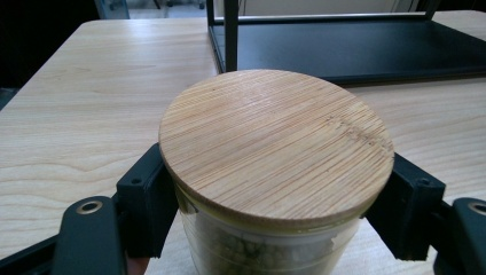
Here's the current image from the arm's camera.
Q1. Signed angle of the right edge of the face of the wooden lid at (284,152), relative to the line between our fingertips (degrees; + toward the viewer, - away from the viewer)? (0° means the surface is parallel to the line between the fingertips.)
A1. -2

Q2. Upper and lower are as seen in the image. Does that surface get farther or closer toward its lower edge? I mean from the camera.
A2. Closer

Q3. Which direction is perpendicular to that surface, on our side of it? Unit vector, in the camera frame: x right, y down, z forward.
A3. x=0.03, y=-0.73, z=-0.68

